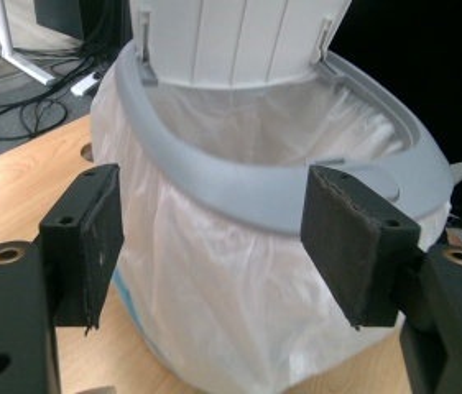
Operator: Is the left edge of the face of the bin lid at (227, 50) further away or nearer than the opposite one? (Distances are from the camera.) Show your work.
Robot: Normal (right, down, forward): (0.42, 0.64, -0.64)
Result: nearer
